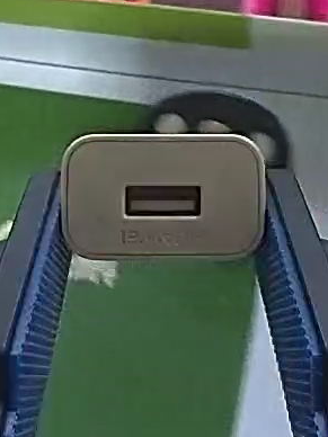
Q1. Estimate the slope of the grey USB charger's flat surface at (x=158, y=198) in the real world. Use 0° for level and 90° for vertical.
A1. 38 deg

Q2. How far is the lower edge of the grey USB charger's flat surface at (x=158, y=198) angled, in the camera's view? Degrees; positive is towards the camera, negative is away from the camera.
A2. -8

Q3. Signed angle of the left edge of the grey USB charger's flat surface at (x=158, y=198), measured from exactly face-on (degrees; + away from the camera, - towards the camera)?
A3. 1

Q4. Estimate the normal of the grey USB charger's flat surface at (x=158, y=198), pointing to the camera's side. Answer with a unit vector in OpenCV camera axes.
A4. [-0.01, 0.17, -0.99]

